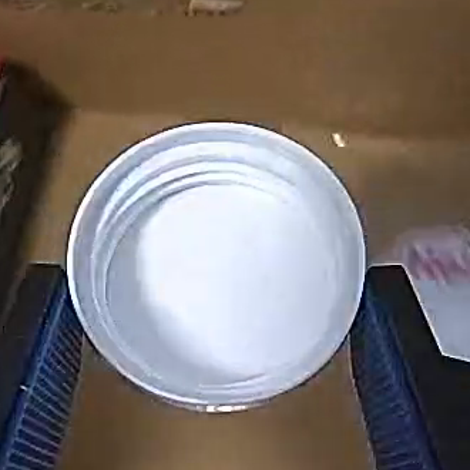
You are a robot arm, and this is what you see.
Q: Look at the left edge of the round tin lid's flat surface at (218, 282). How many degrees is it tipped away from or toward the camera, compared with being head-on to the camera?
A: 0 deg
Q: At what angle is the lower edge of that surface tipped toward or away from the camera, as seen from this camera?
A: 19 deg toward
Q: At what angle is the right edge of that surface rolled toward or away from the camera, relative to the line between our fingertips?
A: 0 deg
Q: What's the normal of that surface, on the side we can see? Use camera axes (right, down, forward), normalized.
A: [0.02, -0.37, -0.93]
